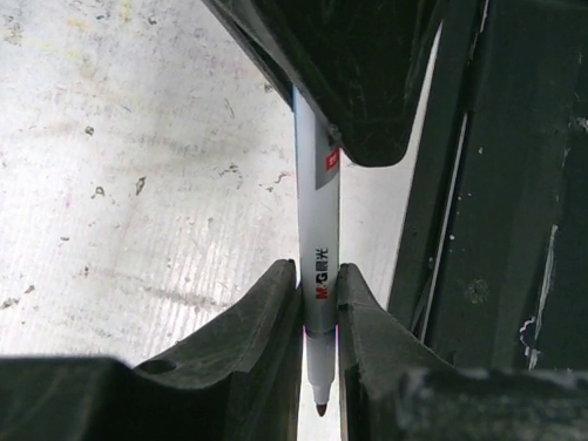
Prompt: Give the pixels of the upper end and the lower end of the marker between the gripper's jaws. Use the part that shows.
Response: (315, 86) and (321, 415)

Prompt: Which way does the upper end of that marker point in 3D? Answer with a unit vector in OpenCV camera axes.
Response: [-0.04, -0.91, -0.42]

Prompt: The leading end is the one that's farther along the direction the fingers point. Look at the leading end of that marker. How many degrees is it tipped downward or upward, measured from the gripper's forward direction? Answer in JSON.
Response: {"direction": "up", "degrees": 64}

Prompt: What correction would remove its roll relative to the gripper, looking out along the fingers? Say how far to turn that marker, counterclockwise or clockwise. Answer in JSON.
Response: {"turn": "none", "degrees": 0}

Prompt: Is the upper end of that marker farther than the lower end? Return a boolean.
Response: false

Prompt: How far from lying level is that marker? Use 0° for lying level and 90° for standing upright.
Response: 32 degrees

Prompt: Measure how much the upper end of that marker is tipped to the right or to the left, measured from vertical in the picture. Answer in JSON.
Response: {"direction": "left", "degrees": 1}

